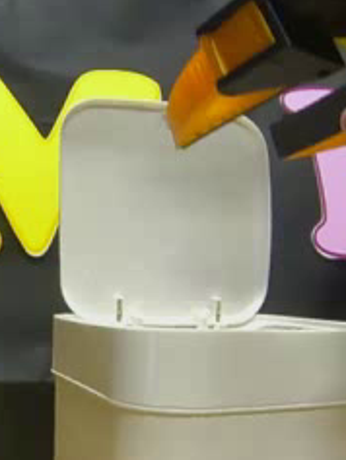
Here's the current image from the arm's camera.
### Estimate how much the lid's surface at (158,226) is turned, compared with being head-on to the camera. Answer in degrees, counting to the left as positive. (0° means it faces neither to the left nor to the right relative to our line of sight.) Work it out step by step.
Normal (right, down, forward): [0.38, -0.01, -0.92]
Result: -21

